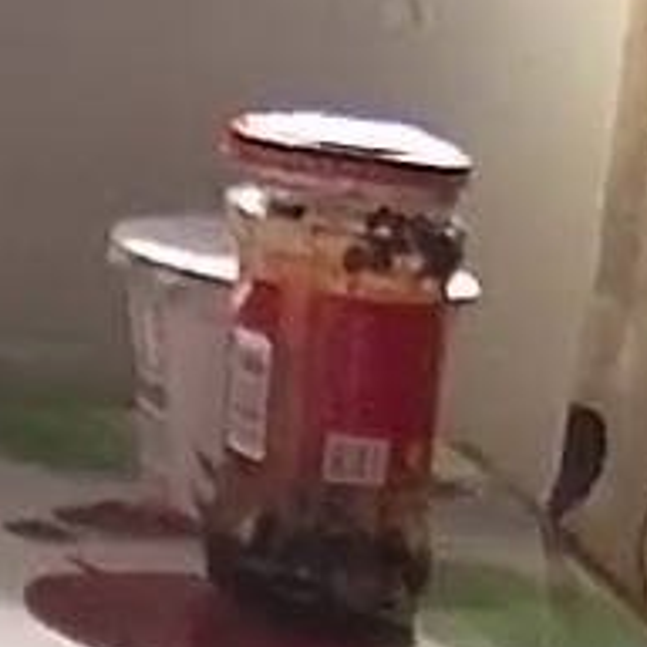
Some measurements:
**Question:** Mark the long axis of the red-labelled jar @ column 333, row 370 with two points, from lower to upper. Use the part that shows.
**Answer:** column 297, row 623 and column 360, row 117

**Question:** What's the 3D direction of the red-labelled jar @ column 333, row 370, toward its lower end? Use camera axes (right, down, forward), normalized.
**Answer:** [-0.15, 0.97, 0.19]

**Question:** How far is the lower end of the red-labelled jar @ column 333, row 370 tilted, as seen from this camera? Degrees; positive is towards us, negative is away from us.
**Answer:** -13

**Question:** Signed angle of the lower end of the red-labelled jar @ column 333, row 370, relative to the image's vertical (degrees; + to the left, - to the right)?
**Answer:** 7

